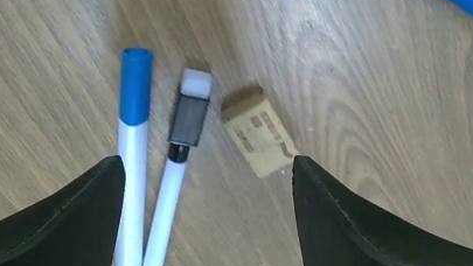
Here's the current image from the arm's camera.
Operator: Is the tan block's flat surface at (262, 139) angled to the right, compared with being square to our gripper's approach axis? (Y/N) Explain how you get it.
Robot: Normal (right, down, forward): x=0.15, y=0.46, z=-0.87
Fingers: x=-0.02, y=-0.80, z=0.60
Result: Y
